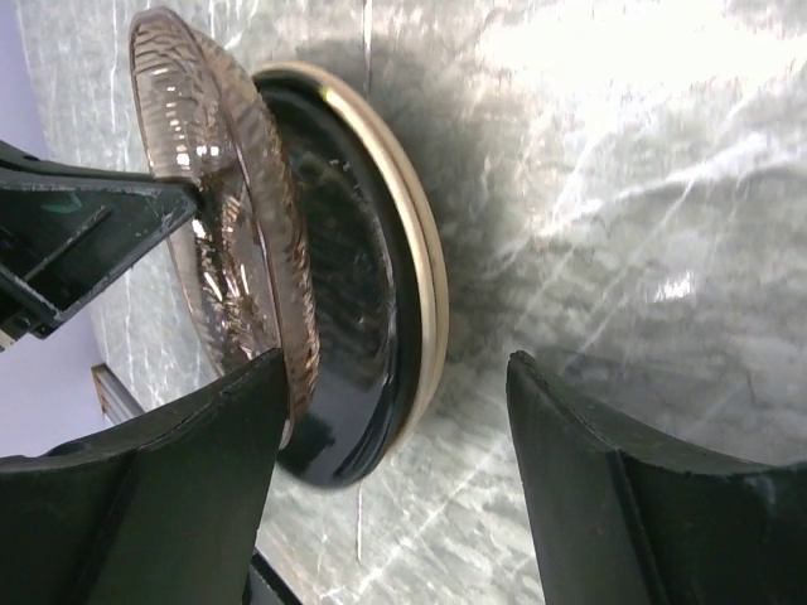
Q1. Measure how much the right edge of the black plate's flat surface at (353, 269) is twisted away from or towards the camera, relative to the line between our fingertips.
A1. 46 degrees towards the camera

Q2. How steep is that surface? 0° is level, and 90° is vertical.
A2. 3 degrees

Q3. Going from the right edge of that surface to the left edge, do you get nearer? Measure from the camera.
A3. no

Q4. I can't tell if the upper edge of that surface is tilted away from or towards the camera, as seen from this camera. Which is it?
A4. towards the camera

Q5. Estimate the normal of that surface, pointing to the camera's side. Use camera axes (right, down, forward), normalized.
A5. x=-0.74, y=0.24, z=-0.63

